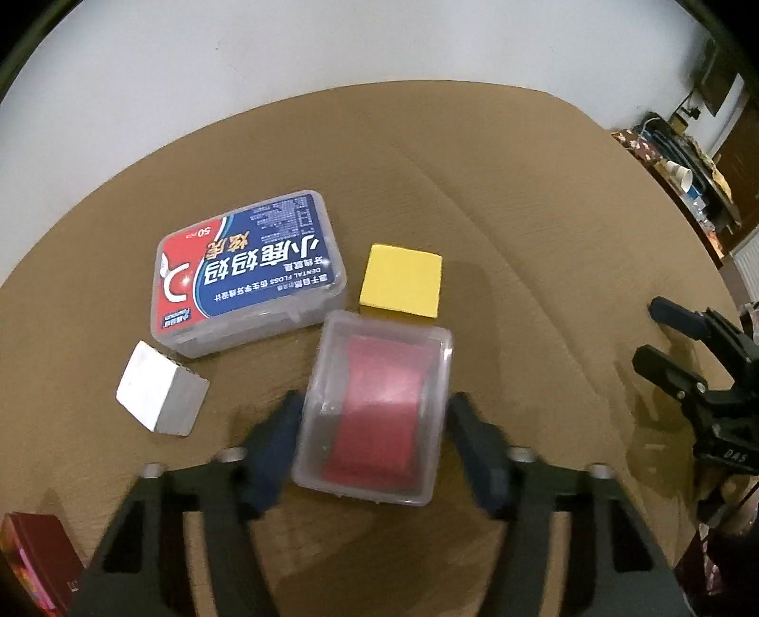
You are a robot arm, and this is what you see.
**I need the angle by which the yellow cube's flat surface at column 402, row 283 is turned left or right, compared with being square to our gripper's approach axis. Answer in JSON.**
{"direction": "right", "degrees": 2}

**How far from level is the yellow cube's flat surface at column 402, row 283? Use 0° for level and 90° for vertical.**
1°

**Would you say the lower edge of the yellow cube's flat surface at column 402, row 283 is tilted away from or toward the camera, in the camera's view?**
Toward

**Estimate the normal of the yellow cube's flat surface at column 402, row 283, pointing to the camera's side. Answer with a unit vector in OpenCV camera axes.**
[0.05, -0.43, -0.90]

